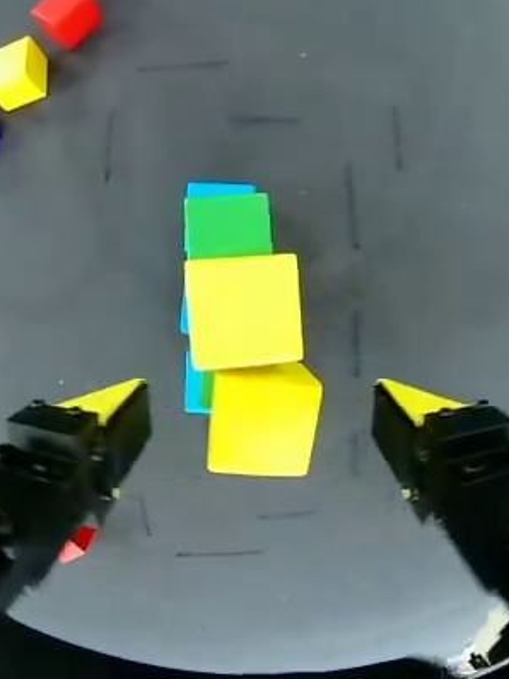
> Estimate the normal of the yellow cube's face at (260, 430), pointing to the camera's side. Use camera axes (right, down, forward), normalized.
[0.06, 0.22, -0.97]
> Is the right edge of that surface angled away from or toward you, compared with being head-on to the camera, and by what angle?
5° away from me.
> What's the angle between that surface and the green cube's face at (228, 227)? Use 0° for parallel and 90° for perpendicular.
2°.
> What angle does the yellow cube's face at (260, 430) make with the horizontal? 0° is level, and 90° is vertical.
2°.
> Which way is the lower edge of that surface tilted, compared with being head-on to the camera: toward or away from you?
Away from me.
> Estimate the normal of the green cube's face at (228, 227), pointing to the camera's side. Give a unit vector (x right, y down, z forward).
[0.10, 0.21, -0.97]
